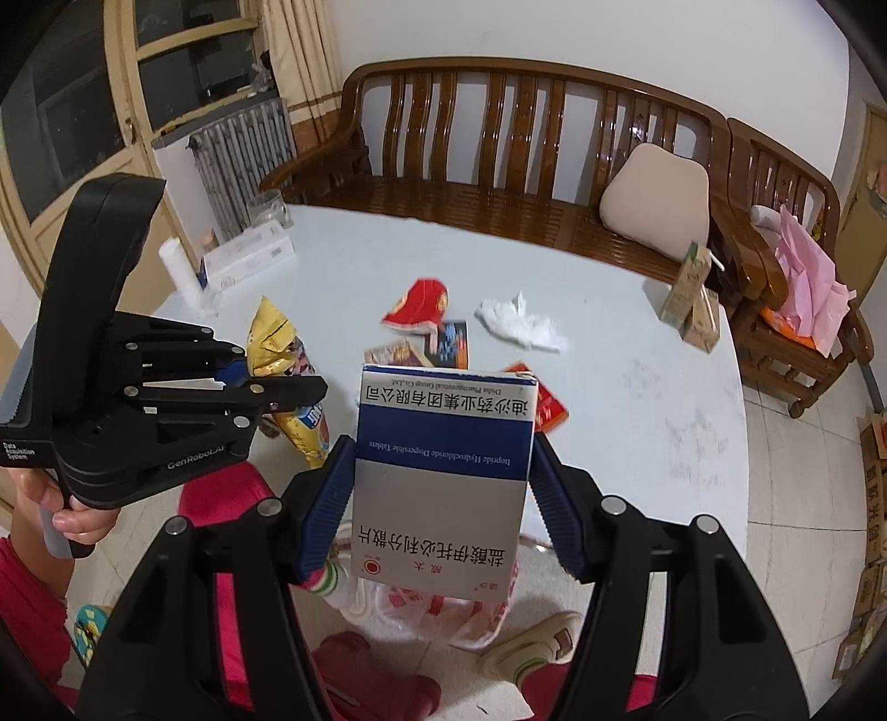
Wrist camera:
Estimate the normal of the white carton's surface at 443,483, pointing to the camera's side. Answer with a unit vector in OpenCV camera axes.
[-0.17, -0.11, -0.98]
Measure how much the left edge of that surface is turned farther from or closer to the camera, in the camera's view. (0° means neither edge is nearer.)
Farther by 10°
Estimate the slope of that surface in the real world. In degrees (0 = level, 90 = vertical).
34°
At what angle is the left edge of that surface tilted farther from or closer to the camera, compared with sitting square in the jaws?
Farther by 10°
